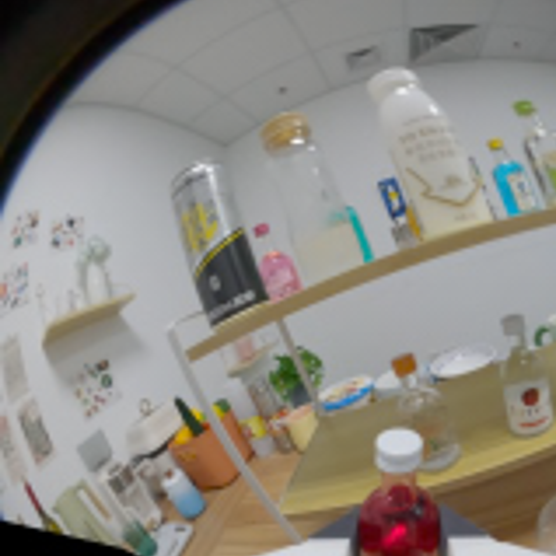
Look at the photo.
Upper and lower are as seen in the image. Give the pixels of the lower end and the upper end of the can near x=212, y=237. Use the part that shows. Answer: x=240, y=312 and x=194, y=164
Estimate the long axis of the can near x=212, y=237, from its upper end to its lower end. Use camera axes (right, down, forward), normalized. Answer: (0.38, 0.92, -0.11)
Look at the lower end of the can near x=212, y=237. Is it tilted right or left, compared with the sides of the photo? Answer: right
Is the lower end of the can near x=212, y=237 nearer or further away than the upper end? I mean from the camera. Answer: nearer
